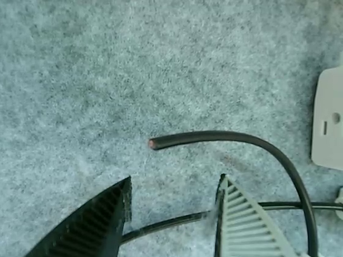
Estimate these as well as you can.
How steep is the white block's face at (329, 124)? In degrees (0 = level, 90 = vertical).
86 degrees
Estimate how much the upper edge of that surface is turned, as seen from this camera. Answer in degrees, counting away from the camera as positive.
-1
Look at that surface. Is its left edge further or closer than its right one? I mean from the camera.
Further
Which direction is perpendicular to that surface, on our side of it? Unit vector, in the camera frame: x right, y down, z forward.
[-0.96, 0.03, -0.27]
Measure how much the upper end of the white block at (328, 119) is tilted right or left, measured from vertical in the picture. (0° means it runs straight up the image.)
0 degrees
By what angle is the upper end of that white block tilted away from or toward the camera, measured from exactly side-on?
1 degree away
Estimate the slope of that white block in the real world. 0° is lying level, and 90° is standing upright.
4 degrees
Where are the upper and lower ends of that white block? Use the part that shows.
(328, 67) and (328, 169)
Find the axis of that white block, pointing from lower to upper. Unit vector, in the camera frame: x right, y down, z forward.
[-0.03, -1.00, 0.01]
